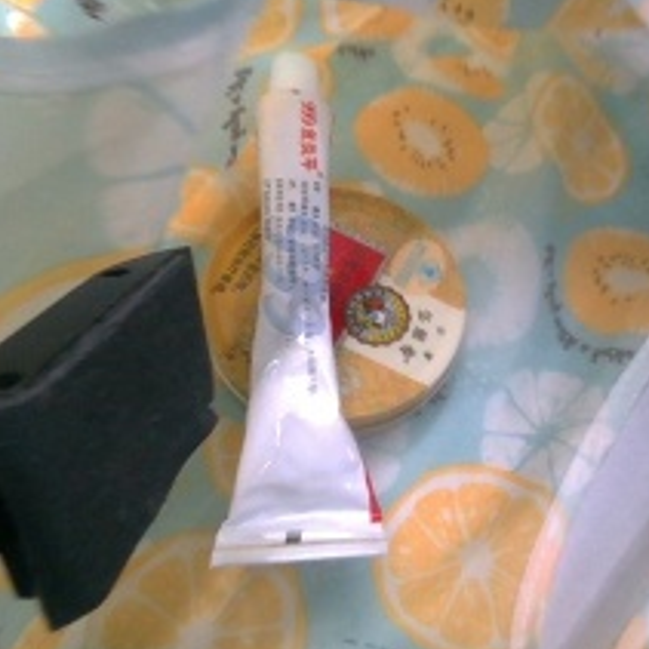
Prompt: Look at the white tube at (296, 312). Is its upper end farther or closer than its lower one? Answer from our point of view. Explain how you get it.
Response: Ends: upper (290, 54); lower (303, 560)
Axis, lower to upper (right, down, forward): x=-0.04, y=-0.93, z=0.38
Result: Farther

